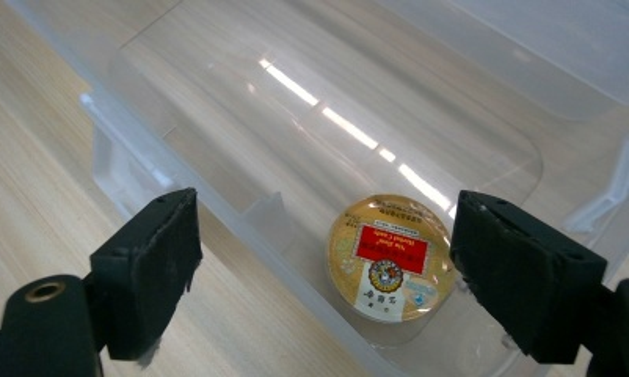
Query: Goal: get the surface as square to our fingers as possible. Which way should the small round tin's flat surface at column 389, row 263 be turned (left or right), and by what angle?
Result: Turn it right by 6°.
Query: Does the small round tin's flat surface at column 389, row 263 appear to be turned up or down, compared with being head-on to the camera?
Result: Up.
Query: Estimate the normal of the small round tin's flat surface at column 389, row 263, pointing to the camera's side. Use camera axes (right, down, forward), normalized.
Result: x=-0.02, y=-0.35, z=-0.94
